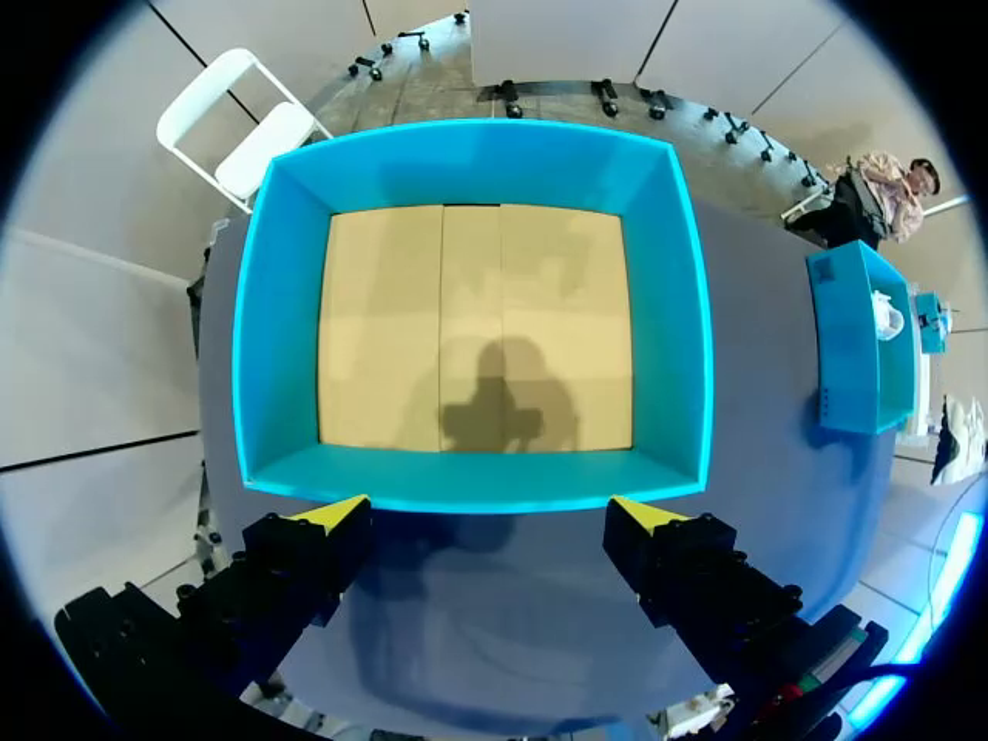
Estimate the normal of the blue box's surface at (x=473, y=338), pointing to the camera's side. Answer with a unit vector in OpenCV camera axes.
(0.02, -0.02, -1.00)

